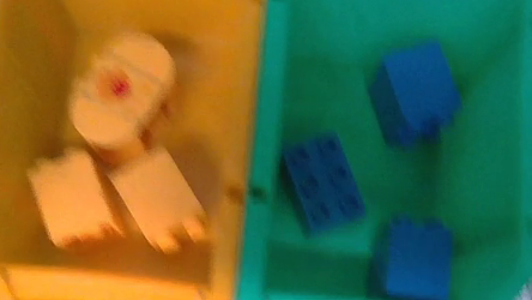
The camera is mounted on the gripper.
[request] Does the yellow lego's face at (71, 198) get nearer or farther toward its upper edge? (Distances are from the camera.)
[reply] Farther
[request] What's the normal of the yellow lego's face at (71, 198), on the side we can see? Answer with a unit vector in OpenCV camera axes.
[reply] (0.07, -0.39, -0.92)
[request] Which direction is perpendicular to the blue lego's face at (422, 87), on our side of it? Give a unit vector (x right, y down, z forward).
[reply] (-0.01, -0.33, -0.94)
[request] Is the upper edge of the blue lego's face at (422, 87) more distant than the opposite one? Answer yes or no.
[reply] Yes
